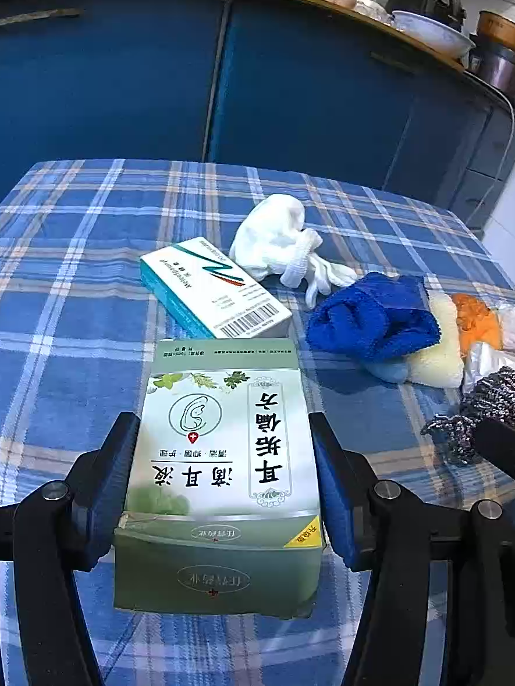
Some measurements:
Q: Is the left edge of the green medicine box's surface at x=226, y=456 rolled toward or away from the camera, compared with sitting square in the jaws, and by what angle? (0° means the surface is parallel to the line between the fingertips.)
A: 4° away.
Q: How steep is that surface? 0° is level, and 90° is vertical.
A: 14°.
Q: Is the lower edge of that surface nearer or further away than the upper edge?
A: Nearer.
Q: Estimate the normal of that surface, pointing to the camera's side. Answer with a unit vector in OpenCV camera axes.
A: (0.00, -0.76, -0.65)
